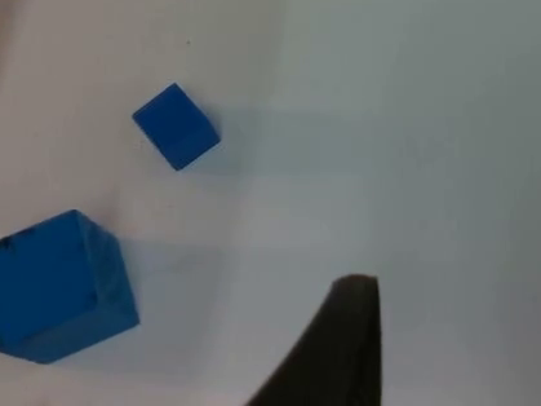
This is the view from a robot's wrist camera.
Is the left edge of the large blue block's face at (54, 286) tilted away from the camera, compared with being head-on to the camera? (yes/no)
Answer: Yes
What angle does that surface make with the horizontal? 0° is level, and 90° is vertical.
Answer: 2°
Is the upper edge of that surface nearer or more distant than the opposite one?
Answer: More distant
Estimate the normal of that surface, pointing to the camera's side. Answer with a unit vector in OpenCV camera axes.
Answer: x=-0.24, y=-0.36, z=-0.90
